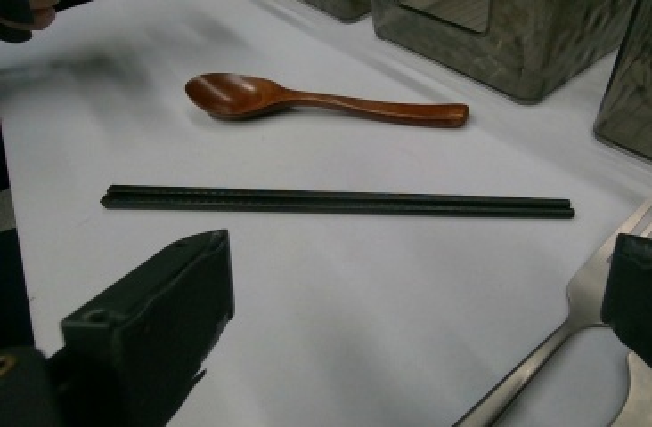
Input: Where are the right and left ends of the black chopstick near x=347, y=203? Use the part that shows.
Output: x=573, y=208 and x=102, y=197
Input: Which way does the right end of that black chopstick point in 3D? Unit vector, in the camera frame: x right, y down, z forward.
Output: [0.95, 0.03, -0.32]
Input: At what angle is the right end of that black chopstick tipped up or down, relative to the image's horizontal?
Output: 1 degree down
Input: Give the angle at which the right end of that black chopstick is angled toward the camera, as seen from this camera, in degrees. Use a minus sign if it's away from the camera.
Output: 21
